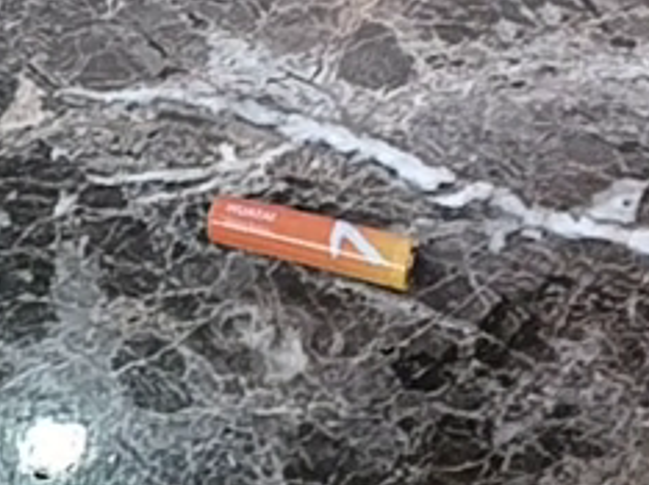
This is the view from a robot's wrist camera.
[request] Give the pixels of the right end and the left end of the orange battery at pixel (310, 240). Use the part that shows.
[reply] (410, 267) and (208, 214)
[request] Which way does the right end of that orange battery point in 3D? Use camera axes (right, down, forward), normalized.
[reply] x=0.94, y=0.23, z=-0.25
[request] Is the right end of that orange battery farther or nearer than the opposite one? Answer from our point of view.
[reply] nearer
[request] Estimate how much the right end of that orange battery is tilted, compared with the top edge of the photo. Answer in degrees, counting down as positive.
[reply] 15
